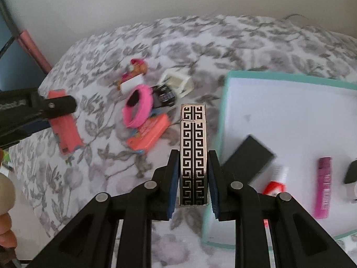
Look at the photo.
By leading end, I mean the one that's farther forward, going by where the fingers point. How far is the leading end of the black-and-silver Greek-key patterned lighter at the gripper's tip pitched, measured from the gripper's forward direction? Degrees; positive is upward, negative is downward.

50

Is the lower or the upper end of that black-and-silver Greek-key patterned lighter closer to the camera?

Lower

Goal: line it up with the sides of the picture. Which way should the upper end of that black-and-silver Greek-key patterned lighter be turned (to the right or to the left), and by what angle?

Turn it left by 1°

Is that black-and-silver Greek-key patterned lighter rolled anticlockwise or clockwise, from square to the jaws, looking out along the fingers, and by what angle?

Clockwise by 2°

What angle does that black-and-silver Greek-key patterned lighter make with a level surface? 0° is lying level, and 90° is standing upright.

8°

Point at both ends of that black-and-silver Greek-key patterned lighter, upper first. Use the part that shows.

(194, 103) and (191, 206)

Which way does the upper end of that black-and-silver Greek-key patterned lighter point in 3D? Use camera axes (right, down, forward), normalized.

[0.05, -0.96, 0.29]

